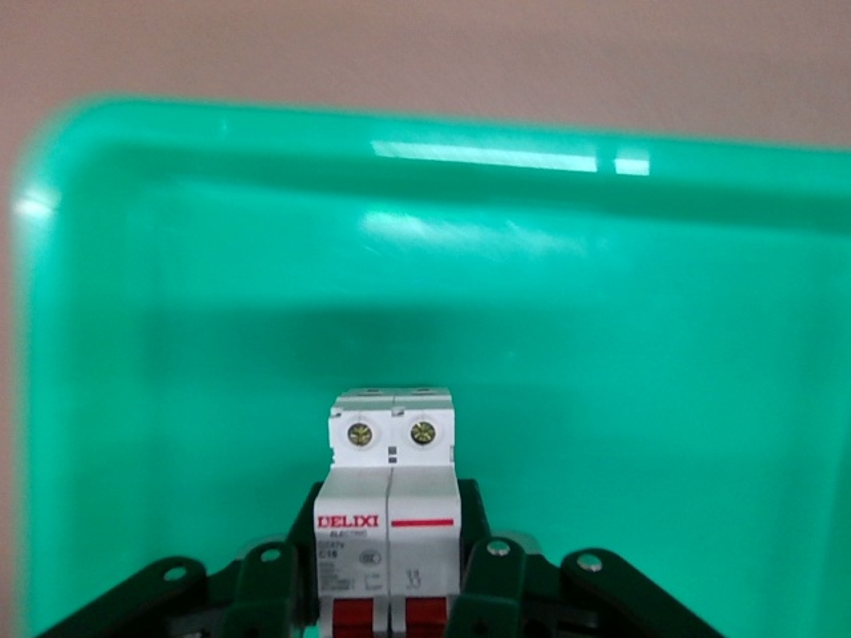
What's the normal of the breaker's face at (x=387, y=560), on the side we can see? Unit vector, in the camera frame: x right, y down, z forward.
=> x=0.02, y=0.00, z=-1.00
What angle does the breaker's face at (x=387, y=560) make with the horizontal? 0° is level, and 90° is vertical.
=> 7 deg.
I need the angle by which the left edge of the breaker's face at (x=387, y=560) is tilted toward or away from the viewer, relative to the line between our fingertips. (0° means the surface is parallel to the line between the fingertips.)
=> 1 deg toward.
